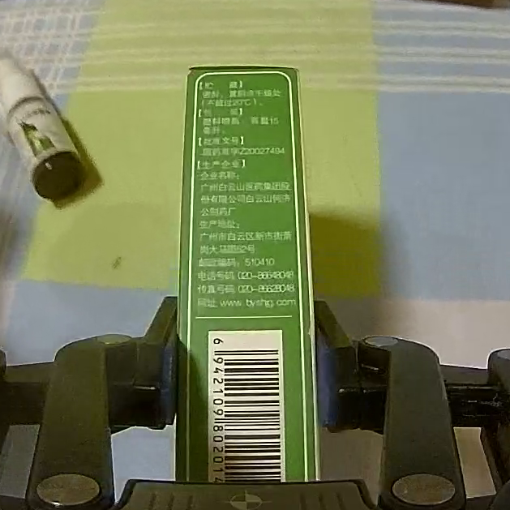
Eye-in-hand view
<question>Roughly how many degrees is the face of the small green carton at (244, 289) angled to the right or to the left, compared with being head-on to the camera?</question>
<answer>left by 2°</answer>
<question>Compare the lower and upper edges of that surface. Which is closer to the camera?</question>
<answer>lower</answer>
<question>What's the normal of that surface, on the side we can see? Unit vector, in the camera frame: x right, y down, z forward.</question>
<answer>(-0.02, -0.33, -0.94)</answer>
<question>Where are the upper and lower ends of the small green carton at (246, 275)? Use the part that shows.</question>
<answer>(238, 66) and (254, 482)</answer>
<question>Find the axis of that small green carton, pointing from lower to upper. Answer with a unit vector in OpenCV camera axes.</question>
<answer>(-0.04, -0.94, 0.33)</answer>
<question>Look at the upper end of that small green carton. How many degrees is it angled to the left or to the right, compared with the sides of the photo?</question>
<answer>left by 2°</answer>
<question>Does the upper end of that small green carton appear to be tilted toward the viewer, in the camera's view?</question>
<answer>no</answer>
